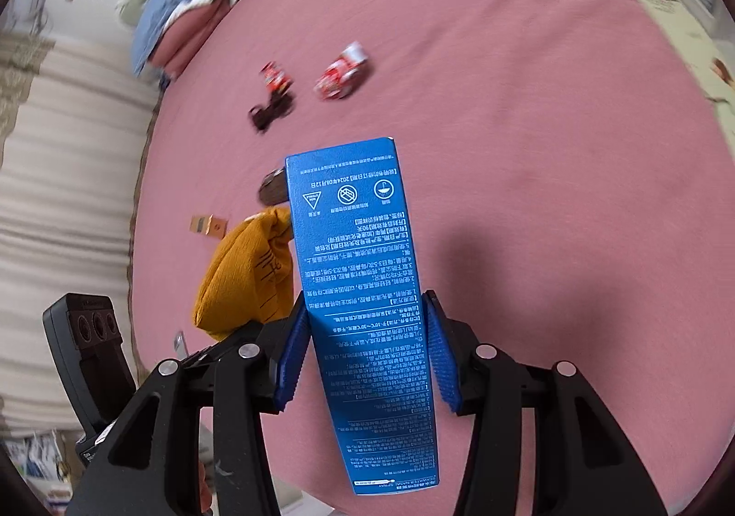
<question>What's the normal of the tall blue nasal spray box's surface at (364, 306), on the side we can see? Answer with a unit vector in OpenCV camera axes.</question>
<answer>(-0.02, 0.05, -1.00)</answer>
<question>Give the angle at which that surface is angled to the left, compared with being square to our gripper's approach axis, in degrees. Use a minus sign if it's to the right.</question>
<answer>2</answer>
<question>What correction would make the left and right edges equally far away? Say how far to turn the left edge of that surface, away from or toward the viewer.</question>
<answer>turn it toward the viewer by 2°</answer>
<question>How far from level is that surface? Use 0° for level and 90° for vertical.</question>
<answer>33°</answer>
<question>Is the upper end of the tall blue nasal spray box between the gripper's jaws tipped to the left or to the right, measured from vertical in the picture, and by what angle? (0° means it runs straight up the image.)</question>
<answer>left by 8°</answer>
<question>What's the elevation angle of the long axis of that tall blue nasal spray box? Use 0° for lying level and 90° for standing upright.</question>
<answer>9°</answer>
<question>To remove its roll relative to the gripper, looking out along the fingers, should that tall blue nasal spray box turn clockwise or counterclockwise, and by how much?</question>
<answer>turn it CW by 8°</answer>
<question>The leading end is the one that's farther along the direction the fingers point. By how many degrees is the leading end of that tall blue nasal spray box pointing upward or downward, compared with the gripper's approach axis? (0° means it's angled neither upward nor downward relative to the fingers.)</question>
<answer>up by 71°</answer>
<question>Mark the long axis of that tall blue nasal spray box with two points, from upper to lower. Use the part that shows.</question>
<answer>(345, 142) and (393, 493)</answer>
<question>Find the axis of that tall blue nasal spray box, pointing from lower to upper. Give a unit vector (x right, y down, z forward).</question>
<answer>(-0.13, -0.99, -0.04)</answer>
